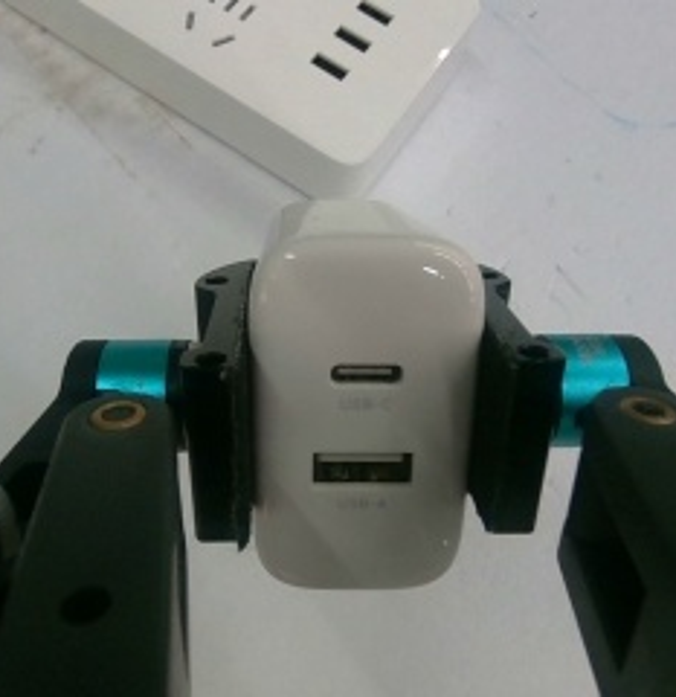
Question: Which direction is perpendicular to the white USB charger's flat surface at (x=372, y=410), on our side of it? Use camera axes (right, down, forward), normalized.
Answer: [0.08, 0.24, -0.97]

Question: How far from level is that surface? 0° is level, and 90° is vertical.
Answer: 31°

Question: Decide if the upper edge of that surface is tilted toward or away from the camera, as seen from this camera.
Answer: toward

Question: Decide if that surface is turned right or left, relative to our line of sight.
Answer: right

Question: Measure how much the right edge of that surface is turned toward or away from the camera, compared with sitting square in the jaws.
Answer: away by 1°

